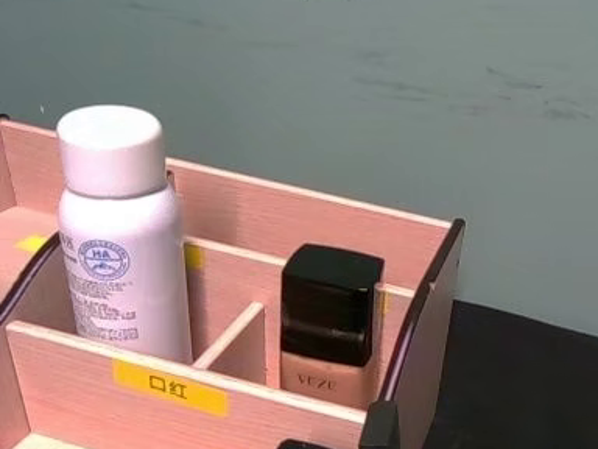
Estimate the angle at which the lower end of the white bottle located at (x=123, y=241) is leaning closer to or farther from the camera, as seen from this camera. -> Farther from the camera by 25°.
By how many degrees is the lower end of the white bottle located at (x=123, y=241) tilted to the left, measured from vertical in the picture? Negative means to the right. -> -8
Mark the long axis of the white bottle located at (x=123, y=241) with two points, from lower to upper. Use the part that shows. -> (x=141, y=373) and (x=106, y=106)
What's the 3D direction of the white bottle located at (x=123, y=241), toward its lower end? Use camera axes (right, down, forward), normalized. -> [0.01, 0.92, 0.40]
